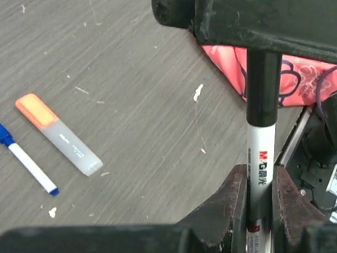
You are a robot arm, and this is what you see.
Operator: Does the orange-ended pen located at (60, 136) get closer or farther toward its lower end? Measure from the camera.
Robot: Closer.
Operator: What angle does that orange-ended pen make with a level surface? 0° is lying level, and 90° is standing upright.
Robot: 2°.
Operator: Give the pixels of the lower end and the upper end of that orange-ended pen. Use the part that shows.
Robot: (95, 171) and (21, 97)
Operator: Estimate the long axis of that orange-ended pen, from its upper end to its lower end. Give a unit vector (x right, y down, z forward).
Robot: x=0.68, y=0.71, z=-0.17
